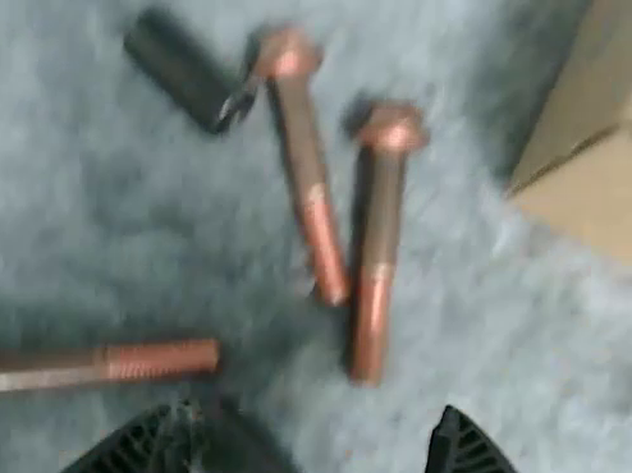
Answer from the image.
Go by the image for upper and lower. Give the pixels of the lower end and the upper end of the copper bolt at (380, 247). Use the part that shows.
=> (363, 383) and (398, 101)
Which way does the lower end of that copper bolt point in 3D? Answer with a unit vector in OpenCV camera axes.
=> (-0.12, 0.96, -0.23)
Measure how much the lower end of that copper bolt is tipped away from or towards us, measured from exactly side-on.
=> towards us by 14°
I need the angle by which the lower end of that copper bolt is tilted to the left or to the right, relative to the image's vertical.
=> to the left by 7°
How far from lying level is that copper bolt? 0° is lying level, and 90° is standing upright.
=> 4°
